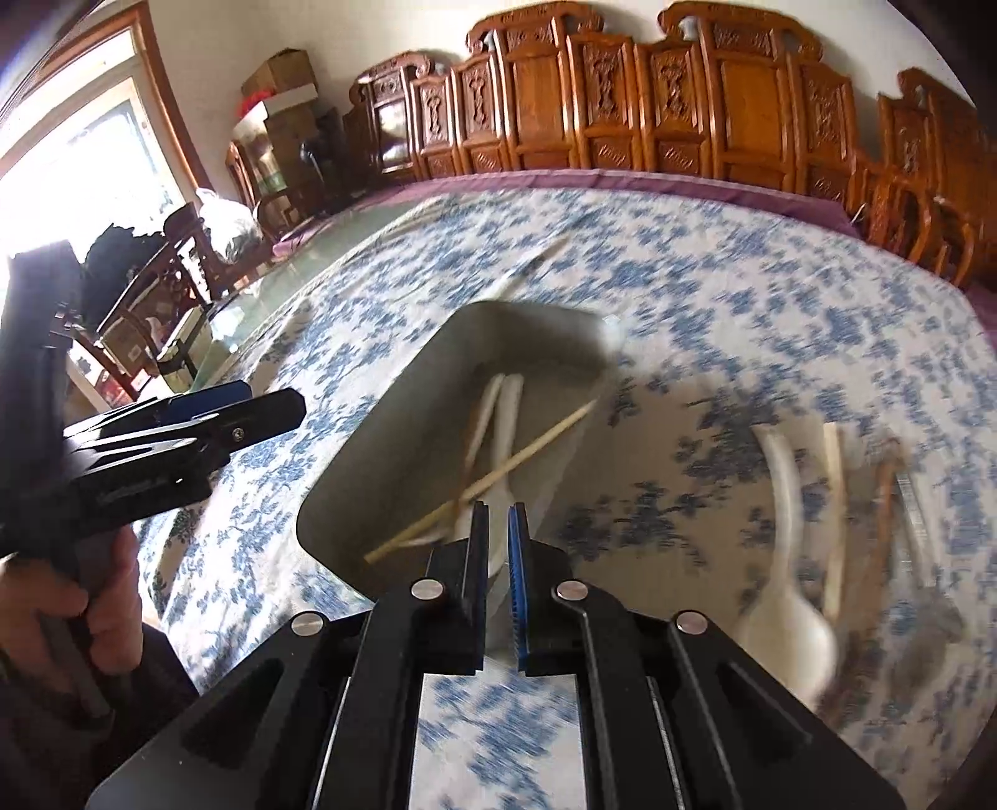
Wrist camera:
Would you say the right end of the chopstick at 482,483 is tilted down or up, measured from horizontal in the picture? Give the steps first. Ends: right 597,402; left 365,561
Result: Up
